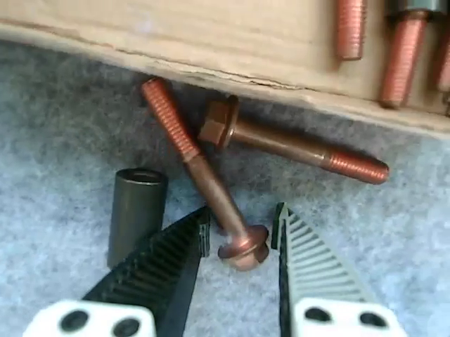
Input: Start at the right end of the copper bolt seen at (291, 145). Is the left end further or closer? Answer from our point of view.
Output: Closer.
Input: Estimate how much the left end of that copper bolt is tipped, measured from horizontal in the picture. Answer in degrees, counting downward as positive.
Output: -18
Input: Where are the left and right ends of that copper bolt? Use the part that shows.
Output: (204, 117) and (387, 177)
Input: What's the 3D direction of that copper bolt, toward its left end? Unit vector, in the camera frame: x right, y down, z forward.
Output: (-0.92, -0.26, -0.28)
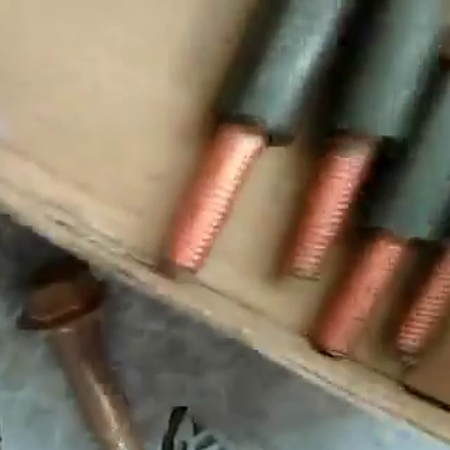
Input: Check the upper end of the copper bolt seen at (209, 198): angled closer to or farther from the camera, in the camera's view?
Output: Farther.
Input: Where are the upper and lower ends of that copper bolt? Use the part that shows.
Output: (245, 124) and (176, 265)
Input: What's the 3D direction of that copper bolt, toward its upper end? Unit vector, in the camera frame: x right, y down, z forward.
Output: (0.41, -0.90, 0.16)
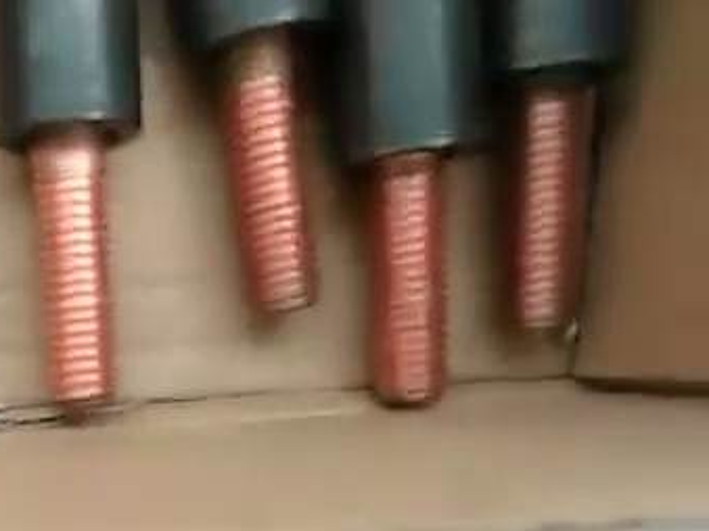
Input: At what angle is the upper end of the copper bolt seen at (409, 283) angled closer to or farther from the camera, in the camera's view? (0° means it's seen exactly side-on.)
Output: Closer by 4°.
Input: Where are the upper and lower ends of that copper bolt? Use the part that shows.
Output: (410, 153) and (407, 406)
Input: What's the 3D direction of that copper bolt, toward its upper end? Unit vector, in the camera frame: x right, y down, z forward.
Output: (-0.04, -1.00, -0.05)
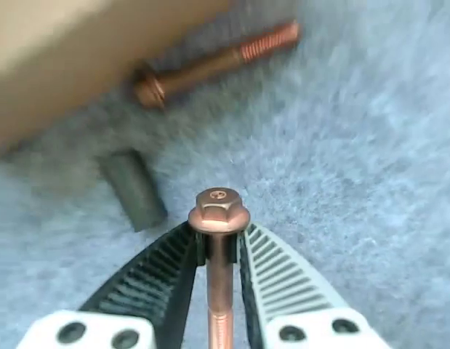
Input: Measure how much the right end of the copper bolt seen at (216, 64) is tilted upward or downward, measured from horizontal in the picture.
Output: Up by 23°.
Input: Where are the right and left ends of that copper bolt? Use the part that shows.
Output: (300, 28) and (137, 97)
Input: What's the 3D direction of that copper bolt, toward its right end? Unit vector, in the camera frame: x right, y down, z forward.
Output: (0.92, -0.39, -0.01)
